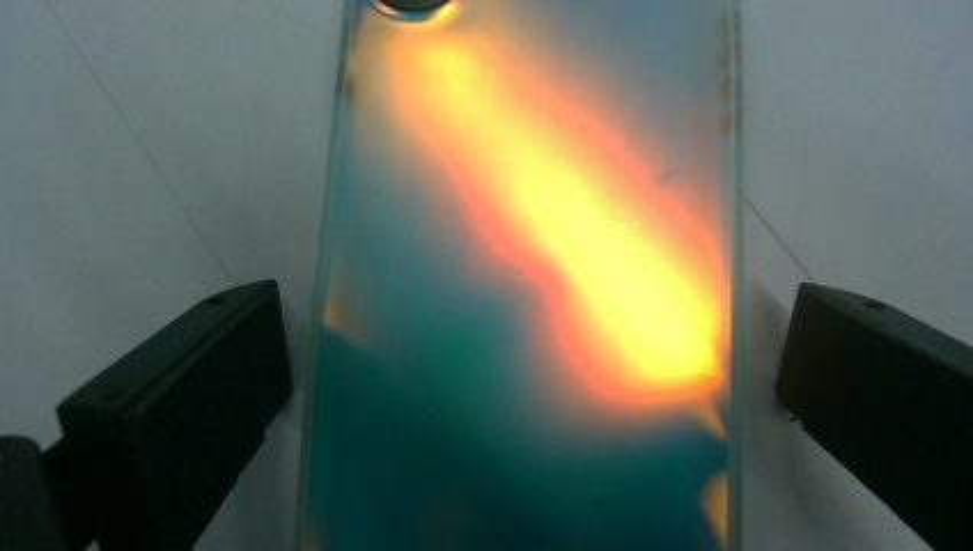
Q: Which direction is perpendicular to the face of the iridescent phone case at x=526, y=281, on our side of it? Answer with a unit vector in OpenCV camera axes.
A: (0.00, -0.14, -0.99)
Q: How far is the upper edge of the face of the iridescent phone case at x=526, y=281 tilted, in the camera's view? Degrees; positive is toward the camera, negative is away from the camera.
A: -7
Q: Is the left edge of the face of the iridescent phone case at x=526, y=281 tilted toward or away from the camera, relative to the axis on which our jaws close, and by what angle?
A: 1° away
